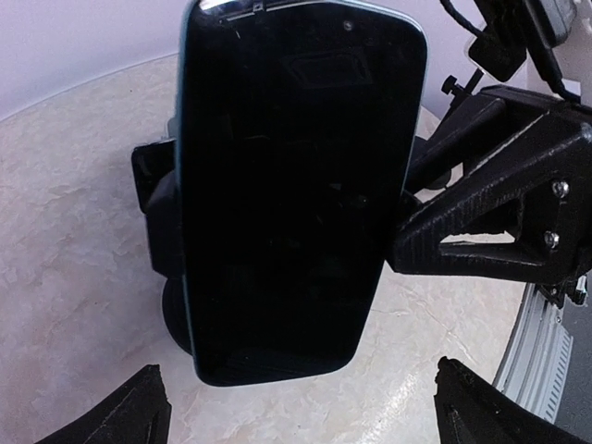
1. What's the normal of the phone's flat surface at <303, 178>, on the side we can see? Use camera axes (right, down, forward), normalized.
x=0.26, y=0.42, z=-0.87
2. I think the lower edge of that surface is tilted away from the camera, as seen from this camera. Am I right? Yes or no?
Yes.
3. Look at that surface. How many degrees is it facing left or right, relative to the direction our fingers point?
Right by 15 degrees.
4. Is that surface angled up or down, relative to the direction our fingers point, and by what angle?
0 degrees.
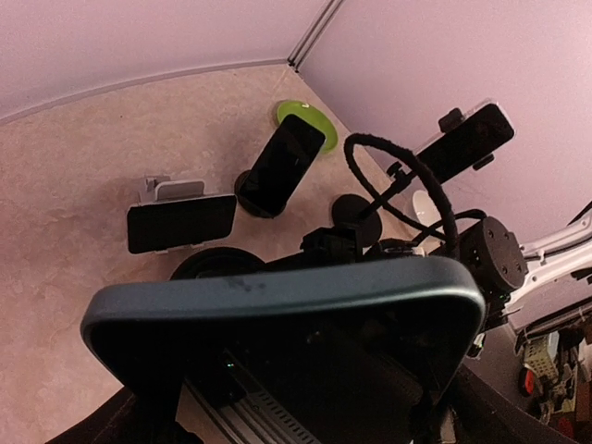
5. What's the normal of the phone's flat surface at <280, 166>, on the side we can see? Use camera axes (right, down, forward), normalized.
x=0.00, y=0.22, z=-0.98
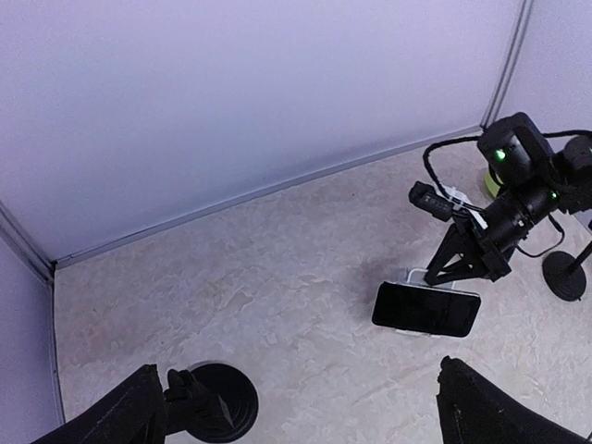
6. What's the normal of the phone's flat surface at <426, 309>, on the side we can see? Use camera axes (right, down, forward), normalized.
x=-0.27, y=0.24, z=-0.93
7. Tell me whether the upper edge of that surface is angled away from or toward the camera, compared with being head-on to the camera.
Toward the camera.
